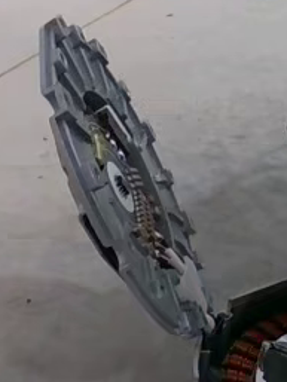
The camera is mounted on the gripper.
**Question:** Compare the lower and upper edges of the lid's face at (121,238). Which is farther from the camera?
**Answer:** upper

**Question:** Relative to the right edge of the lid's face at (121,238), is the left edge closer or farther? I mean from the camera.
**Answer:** closer

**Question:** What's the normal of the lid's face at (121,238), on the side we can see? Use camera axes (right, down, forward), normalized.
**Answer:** x=0.83, y=-0.49, z=-0.25

